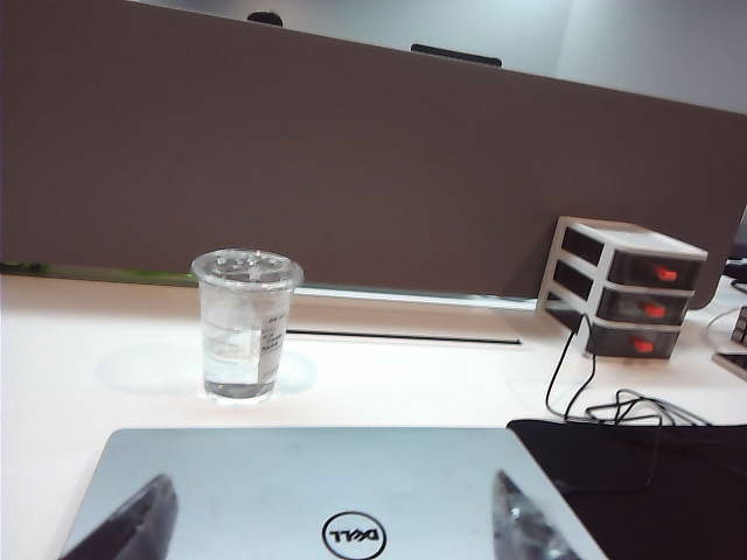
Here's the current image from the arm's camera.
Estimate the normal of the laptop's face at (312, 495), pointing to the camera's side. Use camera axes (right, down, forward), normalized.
[0.14, -0.94, -0.30]
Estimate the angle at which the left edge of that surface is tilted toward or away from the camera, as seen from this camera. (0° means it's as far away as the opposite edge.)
Toward by 8 deg.
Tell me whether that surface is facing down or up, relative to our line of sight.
Up.
